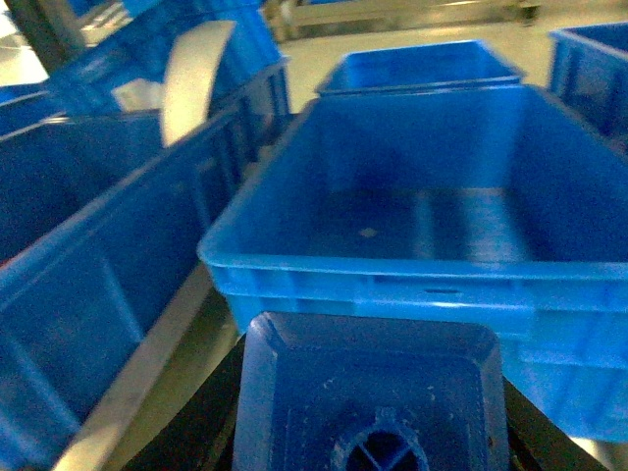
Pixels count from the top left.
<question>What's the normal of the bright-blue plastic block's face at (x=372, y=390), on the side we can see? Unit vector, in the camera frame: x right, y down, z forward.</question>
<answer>(-0.04, -0.27, -0.96)</answer>
